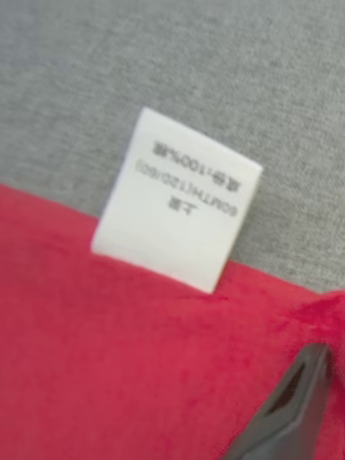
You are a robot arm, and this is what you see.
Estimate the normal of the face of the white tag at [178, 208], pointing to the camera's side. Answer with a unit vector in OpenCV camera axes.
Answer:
[-0.28, 0.15, -0.95]
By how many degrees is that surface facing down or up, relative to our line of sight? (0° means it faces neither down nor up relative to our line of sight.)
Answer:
down by 6 degrees
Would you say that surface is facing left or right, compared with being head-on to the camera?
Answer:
left
